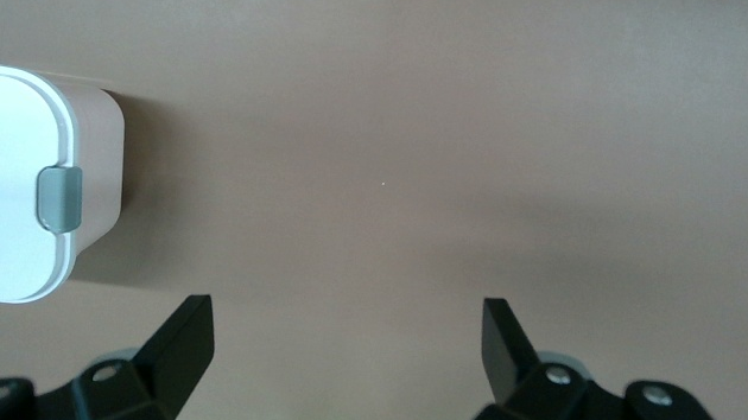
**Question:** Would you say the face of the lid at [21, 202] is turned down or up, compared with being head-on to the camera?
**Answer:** down

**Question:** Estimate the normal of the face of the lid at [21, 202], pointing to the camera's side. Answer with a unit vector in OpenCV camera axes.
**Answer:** [-0.01, 0.30, -0.96]

